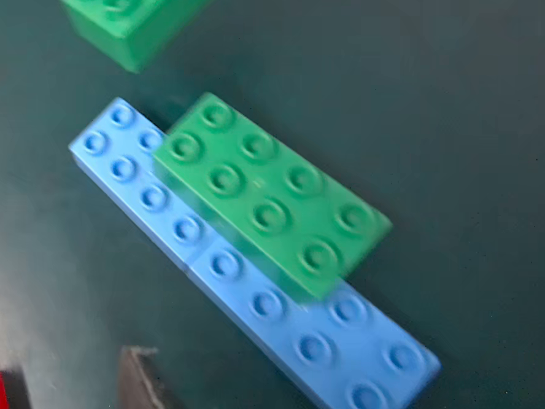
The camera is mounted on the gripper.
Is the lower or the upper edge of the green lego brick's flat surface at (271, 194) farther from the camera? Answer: upper
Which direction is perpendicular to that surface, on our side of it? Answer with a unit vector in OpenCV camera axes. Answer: x=0.25, y=-0.32, z=-0.91
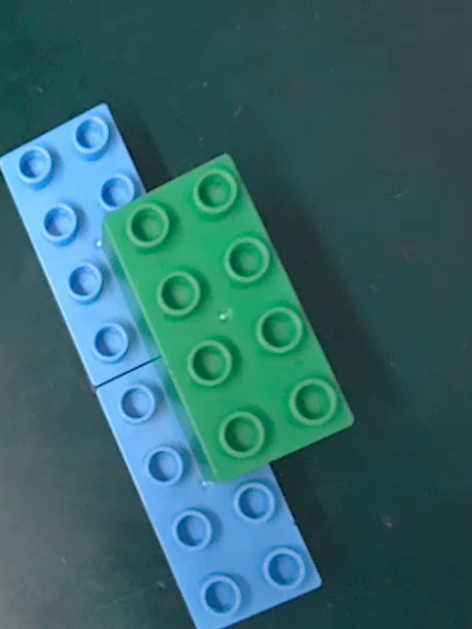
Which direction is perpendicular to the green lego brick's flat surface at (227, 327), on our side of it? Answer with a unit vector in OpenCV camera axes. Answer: x=0.28, y=-0.18, z=-0.94
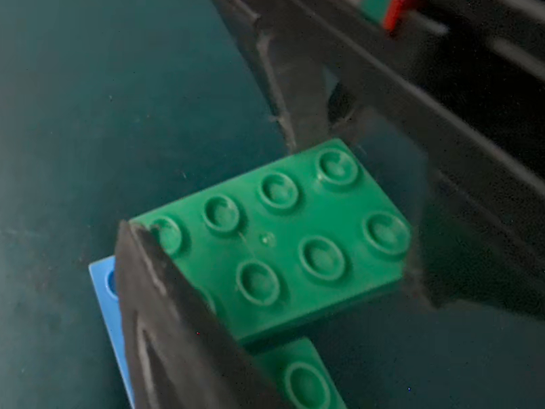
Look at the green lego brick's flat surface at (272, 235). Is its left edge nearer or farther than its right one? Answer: nearer
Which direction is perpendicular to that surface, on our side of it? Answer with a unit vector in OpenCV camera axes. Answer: x=0.31, y=-0.26, z=-0.91
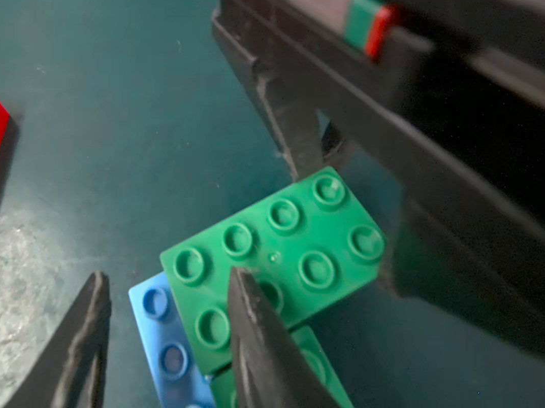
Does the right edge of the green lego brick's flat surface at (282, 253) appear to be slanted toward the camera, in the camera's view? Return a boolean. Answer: false
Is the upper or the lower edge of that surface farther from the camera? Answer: upper
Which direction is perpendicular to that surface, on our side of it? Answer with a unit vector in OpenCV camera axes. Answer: x=0.18, y=-0.28, z=-0.94
